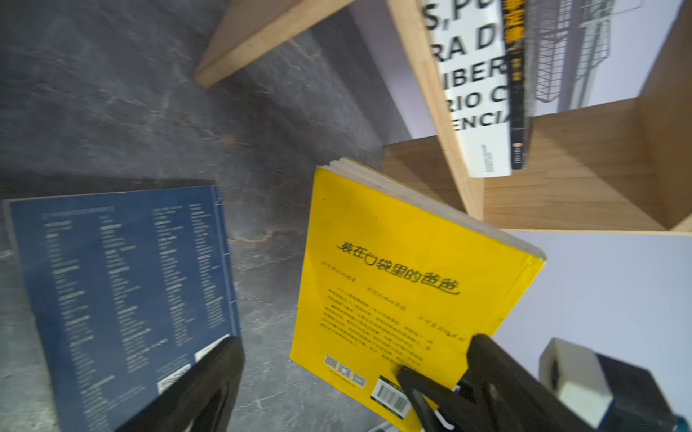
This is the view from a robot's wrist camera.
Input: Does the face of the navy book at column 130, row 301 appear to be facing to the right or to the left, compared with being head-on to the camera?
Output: right
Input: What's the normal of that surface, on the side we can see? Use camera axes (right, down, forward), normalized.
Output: x=0.84, y=0.00, z=-0.54
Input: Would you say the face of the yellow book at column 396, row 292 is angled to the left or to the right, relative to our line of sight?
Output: left
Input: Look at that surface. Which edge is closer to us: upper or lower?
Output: upper
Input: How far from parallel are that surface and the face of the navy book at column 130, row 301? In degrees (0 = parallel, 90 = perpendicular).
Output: 83 deg
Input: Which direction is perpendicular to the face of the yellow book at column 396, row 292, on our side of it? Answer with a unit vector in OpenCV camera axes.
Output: x=-0.39, y=0.41, z=-0.82
